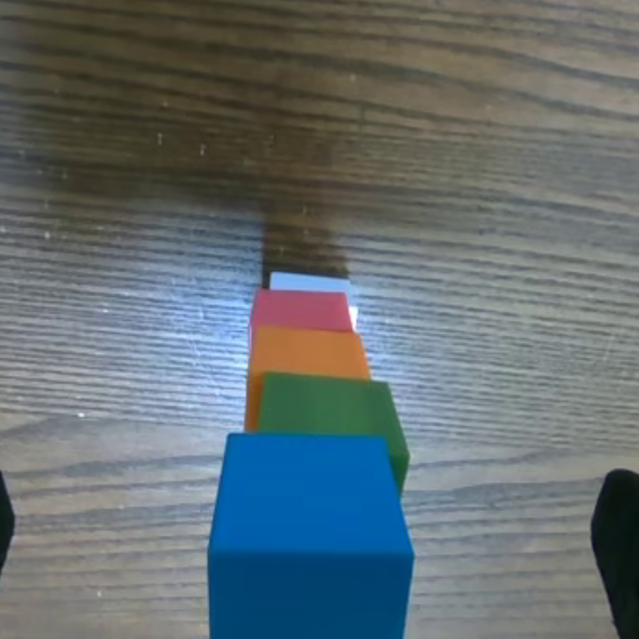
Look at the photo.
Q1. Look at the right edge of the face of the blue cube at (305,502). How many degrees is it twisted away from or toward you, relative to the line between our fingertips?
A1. away by 3 degrees

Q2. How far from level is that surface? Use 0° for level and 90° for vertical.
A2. 84 degrees

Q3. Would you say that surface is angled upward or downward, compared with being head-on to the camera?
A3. up

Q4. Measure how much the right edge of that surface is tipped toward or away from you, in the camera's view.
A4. away by 2 degrees

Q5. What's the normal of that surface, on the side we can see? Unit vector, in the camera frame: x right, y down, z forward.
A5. x=0.03, y=-0.89, z=-0.45

